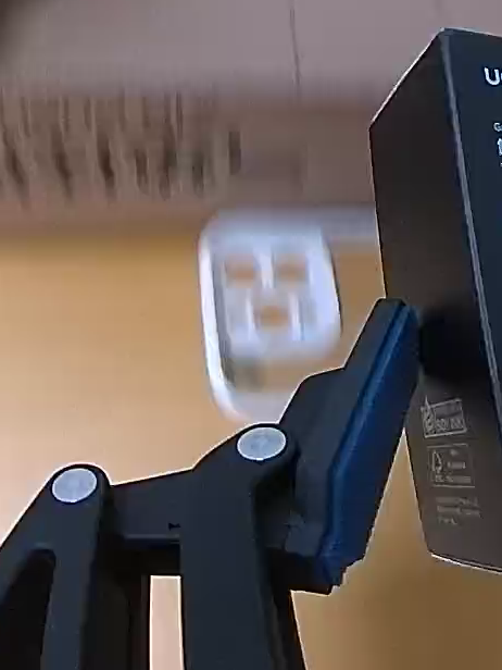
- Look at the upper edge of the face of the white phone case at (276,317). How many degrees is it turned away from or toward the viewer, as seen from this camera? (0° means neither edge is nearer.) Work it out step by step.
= Normal (right, down, forward): [0.03, -0.34, -0.94]
Result: Away from the viewer by 22°
